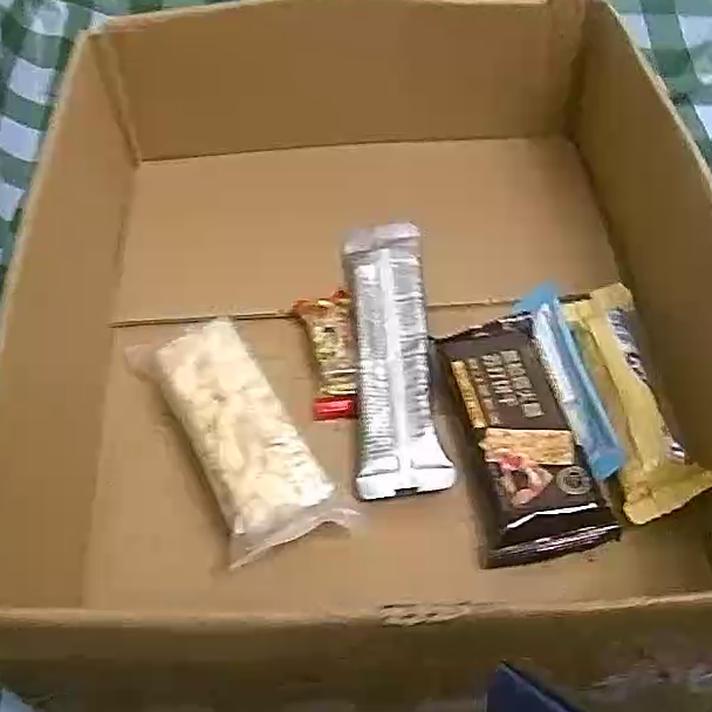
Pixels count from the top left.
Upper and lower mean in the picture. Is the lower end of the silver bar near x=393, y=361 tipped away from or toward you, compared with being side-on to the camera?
toward me
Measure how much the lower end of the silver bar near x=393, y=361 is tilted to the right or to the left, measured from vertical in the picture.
to the right by 5°
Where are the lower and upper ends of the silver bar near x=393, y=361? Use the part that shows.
x=403, y=499 and x=380, y=225
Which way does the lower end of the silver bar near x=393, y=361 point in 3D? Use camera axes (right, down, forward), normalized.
x=0.03, y=0.76, z=-0.64
